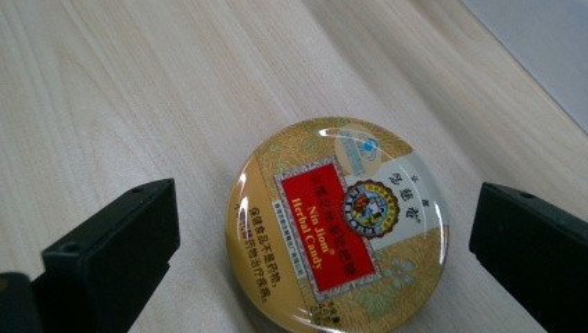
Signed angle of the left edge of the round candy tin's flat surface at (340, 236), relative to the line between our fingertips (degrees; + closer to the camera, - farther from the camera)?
-2
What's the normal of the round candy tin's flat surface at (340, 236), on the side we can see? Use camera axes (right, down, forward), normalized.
[-0.03, -0.23, -0.97]
